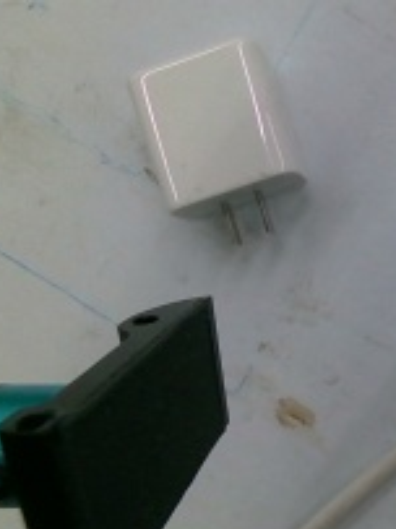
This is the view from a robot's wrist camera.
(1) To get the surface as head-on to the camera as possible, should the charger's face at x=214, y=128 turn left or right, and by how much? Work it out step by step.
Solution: Normal (right, down, forward): [-0.40, -0.06, -0.91]
Result: turn it 22 degrees right
